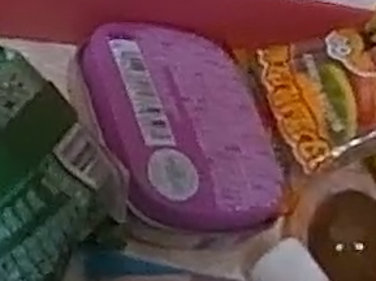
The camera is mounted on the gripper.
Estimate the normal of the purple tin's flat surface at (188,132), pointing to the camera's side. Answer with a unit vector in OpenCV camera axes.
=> (0.48, -0.57, -0.67)
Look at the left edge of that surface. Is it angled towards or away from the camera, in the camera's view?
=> towards
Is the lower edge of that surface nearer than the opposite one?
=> yes
